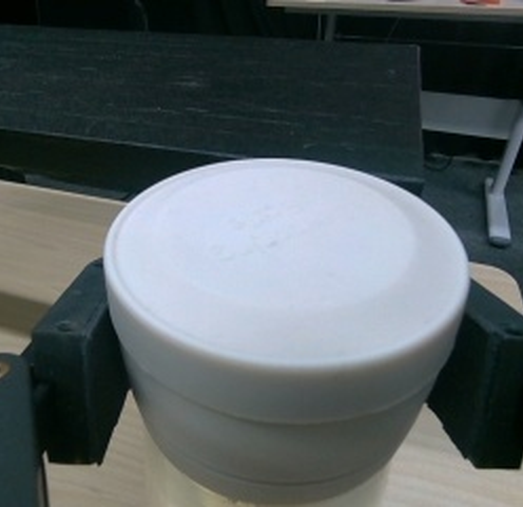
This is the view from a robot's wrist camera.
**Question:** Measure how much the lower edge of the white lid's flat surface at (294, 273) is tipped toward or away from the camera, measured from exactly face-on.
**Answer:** 48 degrees toward.

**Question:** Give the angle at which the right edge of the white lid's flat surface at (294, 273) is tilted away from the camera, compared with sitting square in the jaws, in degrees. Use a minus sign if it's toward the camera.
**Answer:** 0

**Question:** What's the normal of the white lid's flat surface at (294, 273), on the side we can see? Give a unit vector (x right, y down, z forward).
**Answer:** x=0.05, y=-0.76, z=-0.64

